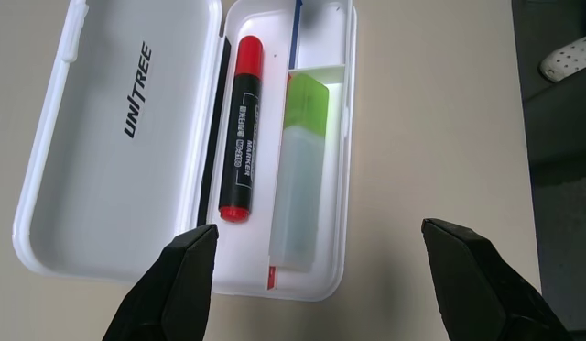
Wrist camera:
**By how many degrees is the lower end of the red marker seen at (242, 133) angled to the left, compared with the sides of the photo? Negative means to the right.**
7

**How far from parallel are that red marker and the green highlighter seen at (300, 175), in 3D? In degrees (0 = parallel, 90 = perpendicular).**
5°

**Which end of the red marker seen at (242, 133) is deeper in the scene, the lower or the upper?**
upper

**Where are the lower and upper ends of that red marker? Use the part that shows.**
(231, 222) and (254, 36)

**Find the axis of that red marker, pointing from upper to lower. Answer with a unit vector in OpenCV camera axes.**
[-0.08, 0.92, -0.37]

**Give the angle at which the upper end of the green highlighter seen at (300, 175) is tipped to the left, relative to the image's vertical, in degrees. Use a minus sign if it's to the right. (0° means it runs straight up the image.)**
-6

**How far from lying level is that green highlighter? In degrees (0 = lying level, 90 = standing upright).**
3°

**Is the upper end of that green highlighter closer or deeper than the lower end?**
deeper

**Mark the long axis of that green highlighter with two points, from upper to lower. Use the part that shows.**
(310, 75) and (290, 269)

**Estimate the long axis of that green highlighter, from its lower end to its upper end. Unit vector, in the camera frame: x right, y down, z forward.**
[0.10, -0.95, 0.30]

